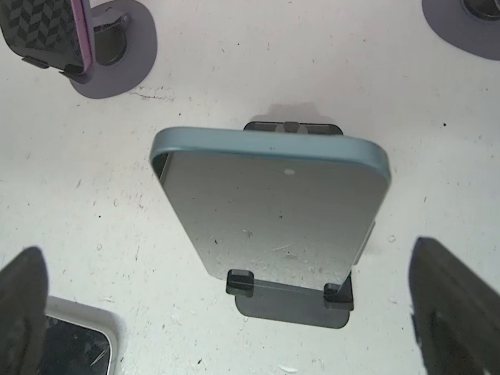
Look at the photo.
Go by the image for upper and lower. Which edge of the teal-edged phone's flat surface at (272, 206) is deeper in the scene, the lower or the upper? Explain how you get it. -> Normal (right, down, forward): x=-0.08, y=0.92, z=-0.38
Result: the lower edge
